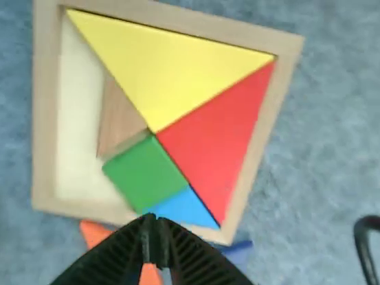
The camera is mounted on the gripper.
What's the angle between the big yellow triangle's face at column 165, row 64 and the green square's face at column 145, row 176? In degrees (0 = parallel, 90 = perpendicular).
1°.
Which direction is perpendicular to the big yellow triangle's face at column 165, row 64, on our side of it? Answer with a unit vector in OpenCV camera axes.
[0.02, 0.36, -0.93]
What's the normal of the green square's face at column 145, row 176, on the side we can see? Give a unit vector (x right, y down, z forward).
[0.02, 0.35, -0.94]
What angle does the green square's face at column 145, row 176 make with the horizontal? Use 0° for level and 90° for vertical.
0°.
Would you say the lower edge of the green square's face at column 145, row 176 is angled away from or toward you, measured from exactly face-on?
Away.
